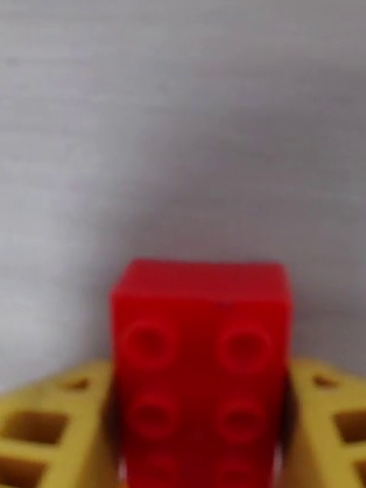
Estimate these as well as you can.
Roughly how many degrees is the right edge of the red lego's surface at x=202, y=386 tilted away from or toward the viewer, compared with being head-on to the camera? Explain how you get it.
Normal (right, down, forward): x=-0.04, y=0.22, z=-0.97
Result: 0°
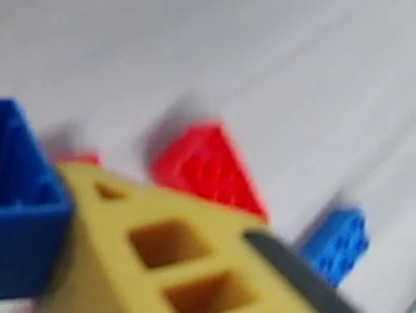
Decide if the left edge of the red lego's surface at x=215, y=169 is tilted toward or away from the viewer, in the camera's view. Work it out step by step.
Normal (right, down, forward): x=0.61, y=0.01, z=-0.79
Result: toward the viewer
